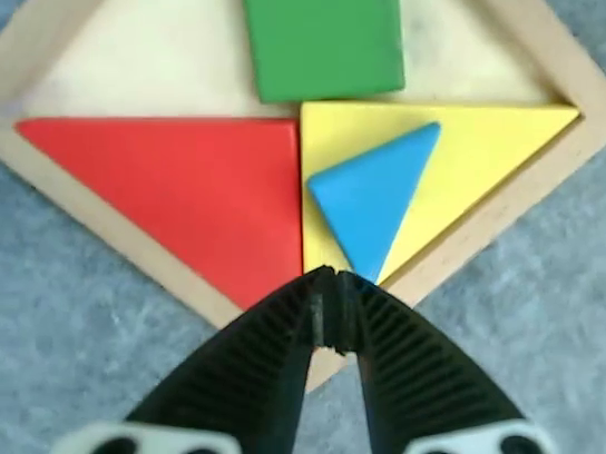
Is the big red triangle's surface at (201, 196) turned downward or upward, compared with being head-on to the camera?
downward
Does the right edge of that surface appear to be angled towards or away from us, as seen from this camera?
towards us
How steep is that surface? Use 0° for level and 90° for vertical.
1°
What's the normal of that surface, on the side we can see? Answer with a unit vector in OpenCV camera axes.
(-0.11, 0.40, -0.91)
